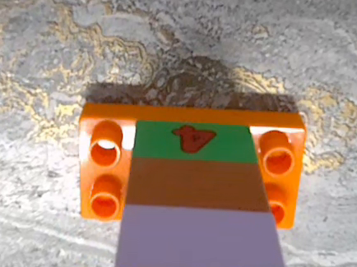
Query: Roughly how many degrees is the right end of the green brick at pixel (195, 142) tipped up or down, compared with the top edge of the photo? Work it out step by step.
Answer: Ends: right (257, 147); left (133, 137)
Result: 4° down
